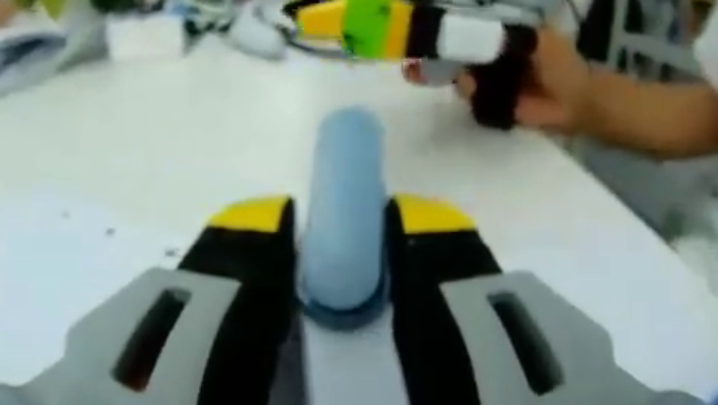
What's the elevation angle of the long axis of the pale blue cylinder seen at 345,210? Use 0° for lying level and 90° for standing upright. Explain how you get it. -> Ends: lower 340,312; upper 350,106
Axis, upper to lower (right, down, forward): [-0.03, 0.96, -0.26]
Up: [0.03, -0.75, -0.66]
Result: 34 degrees
